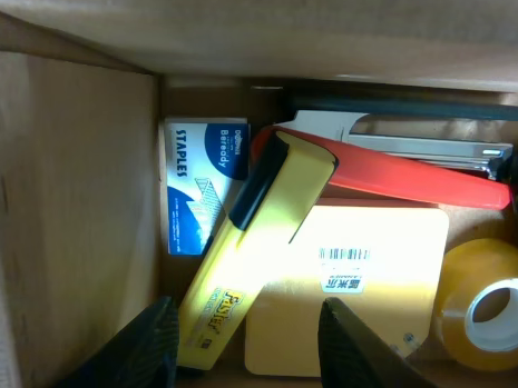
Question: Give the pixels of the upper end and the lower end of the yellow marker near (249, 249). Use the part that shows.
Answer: (307, 139) and (185, 369)

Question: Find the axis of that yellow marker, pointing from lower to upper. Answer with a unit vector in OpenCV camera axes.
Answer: (0.40, -0.81, -0.43)

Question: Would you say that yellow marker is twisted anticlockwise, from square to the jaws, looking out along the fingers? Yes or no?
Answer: no

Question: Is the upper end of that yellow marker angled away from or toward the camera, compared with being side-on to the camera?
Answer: toward

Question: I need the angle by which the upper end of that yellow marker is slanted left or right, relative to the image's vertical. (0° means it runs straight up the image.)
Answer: right by 28°

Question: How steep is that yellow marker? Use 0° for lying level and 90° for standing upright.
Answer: 11°

